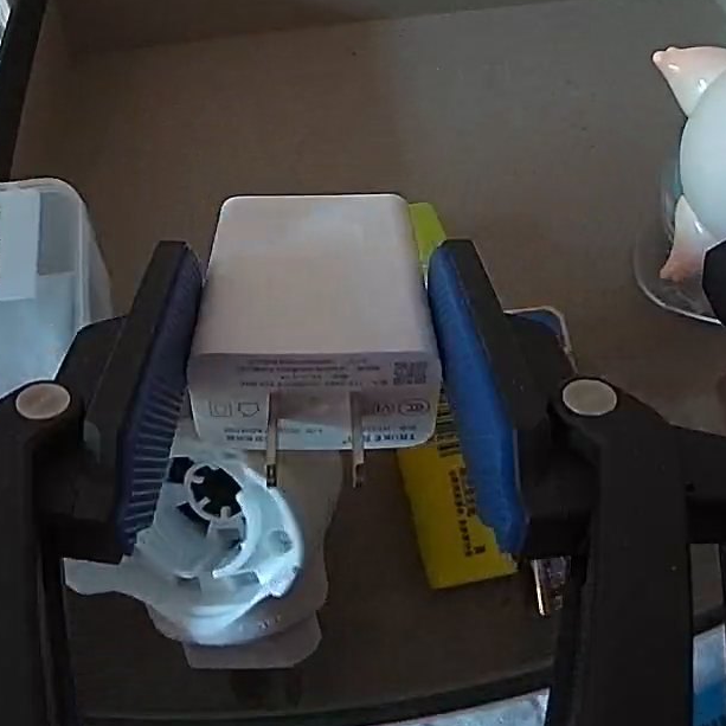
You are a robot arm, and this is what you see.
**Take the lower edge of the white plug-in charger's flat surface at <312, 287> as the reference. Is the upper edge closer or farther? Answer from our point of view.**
farther

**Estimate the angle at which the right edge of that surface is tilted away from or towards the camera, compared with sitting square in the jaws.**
towards by 6 degrees

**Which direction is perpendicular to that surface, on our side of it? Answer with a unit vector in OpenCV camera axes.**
x=-0.05, y=-0.64, z=-0.77

